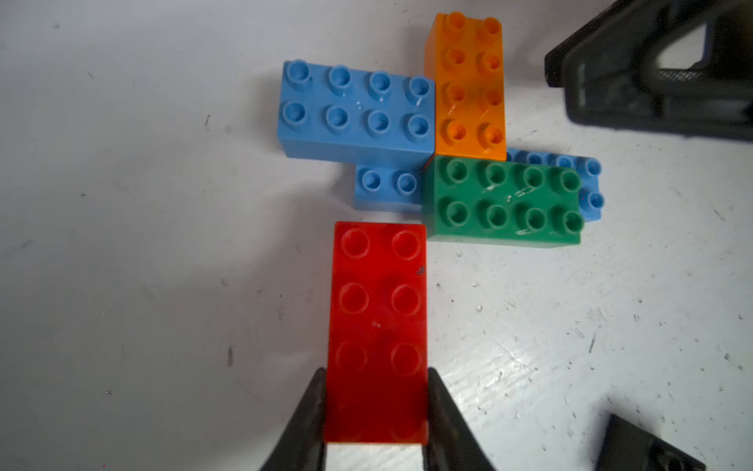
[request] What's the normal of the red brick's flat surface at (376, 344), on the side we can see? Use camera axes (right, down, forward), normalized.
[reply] [0.05, -0.17, -0.98]
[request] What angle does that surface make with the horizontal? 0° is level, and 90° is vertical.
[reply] 5 deg
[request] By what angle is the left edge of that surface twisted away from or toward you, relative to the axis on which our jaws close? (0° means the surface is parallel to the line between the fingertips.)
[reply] 3 deg toward
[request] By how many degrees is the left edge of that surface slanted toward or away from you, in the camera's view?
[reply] 3 deg toward
